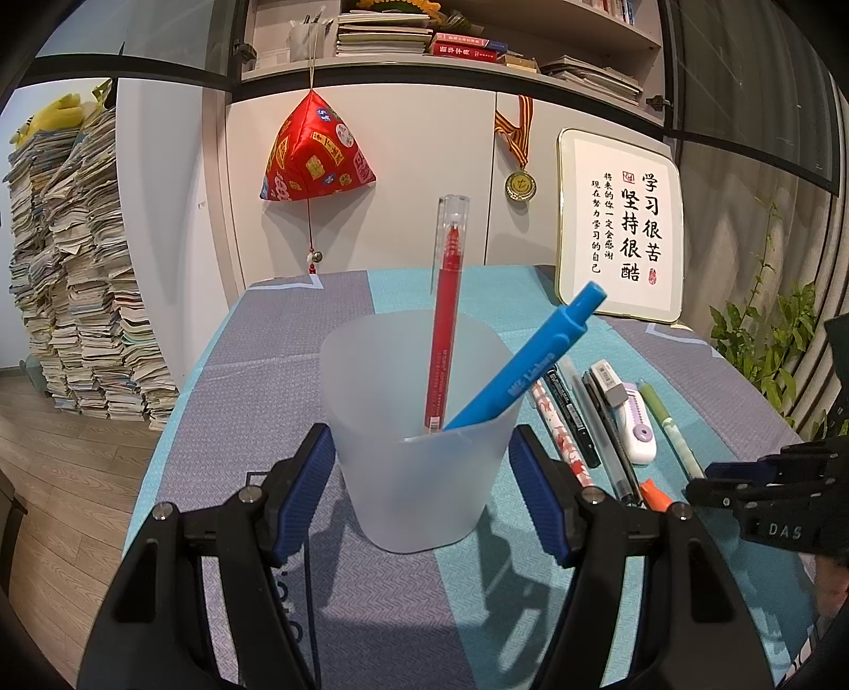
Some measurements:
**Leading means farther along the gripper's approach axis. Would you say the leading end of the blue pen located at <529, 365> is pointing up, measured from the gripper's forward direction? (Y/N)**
N

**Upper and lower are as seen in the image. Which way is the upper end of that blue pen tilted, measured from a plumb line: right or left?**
Right.

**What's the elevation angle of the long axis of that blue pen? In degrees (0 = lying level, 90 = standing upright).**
64°.

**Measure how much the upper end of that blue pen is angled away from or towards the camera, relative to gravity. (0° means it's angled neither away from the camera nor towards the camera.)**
3° away.

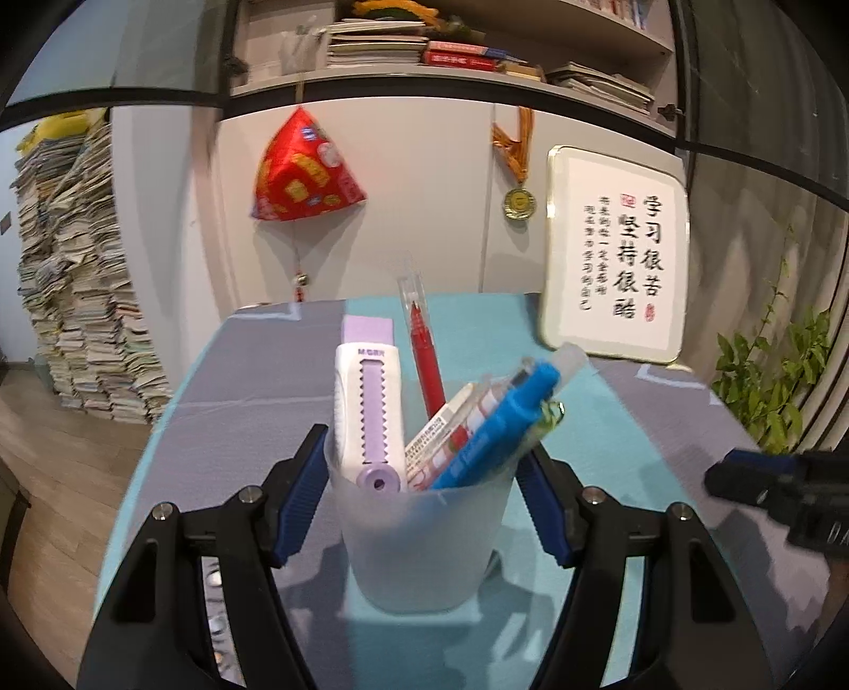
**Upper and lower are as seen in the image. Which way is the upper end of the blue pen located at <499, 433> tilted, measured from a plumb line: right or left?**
Right.

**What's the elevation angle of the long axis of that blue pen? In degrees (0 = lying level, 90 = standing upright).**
62°.

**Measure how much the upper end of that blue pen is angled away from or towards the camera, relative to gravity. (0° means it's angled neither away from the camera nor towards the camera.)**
16° away.

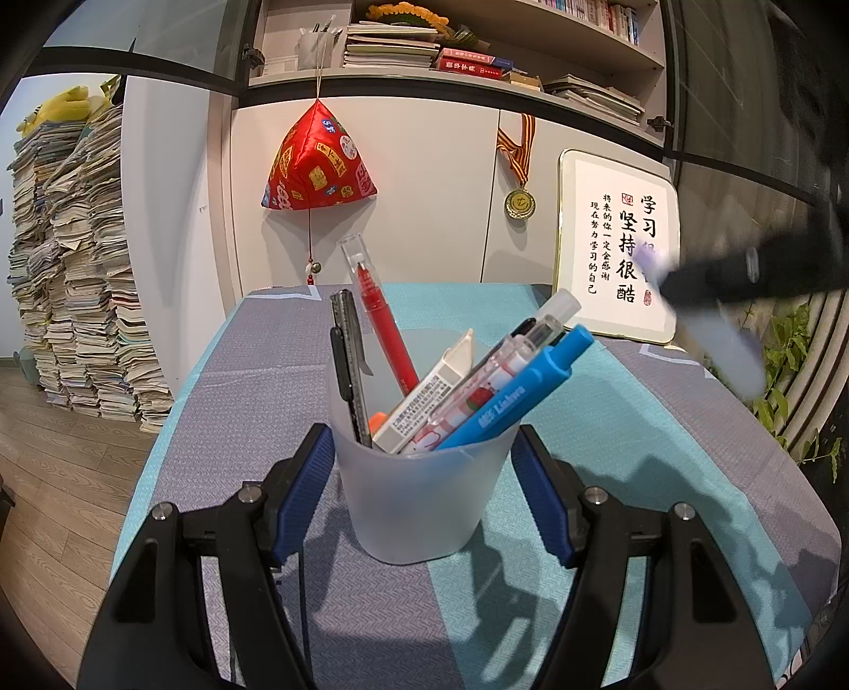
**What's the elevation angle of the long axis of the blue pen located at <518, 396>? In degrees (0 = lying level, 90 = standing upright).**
54°.

